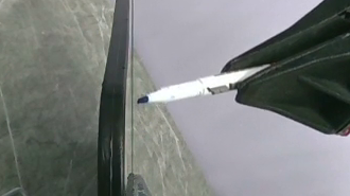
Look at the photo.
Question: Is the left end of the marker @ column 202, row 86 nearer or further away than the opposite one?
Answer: nearer

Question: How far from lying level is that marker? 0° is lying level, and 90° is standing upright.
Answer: 45 degrees

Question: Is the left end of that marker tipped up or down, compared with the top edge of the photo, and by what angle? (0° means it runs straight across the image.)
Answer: down by 14 degrees

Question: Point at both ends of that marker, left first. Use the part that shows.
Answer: column 137, row 102 and column 269, row 69

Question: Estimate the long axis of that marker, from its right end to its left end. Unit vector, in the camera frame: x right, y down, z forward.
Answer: x=-0.90, y=0.23, z=-0.38

